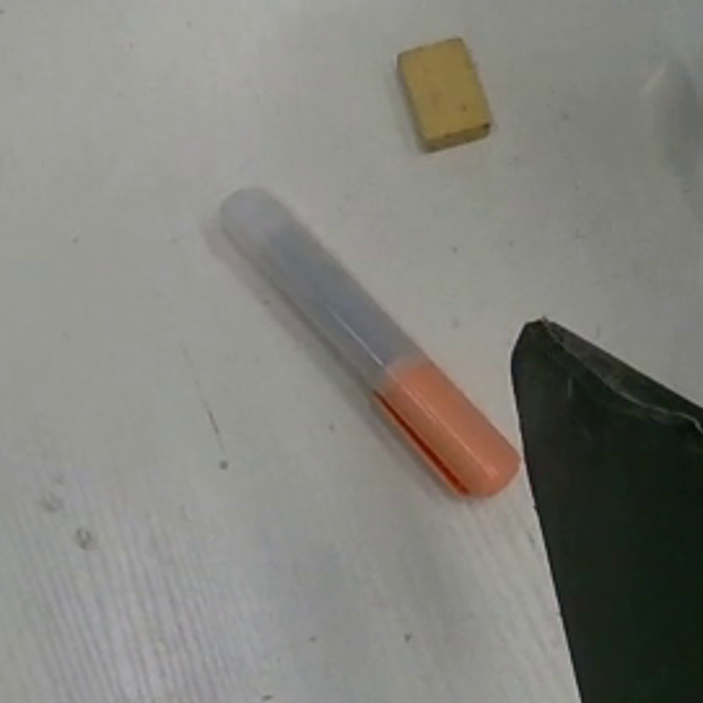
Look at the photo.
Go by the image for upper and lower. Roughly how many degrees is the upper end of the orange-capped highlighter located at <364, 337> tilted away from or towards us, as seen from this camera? 25° away from us
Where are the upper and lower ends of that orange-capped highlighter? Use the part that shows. <232, 193> and <502, 488>
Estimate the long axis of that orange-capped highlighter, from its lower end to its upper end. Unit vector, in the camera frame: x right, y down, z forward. [-0.61, -0.68, 0.41]
